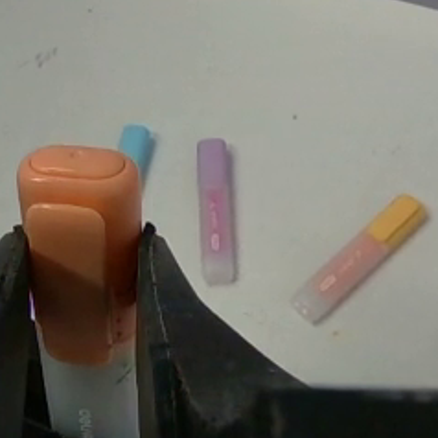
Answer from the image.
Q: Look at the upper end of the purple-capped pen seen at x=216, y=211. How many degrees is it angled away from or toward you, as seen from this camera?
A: 23° away
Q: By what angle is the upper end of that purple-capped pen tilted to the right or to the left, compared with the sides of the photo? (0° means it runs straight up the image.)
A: 3° left
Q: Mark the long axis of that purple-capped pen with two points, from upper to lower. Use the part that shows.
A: x=212, y=139 and x=219, y=284
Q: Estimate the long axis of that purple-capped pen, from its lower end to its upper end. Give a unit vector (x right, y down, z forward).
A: [-0.04, -0.92, 0.38]
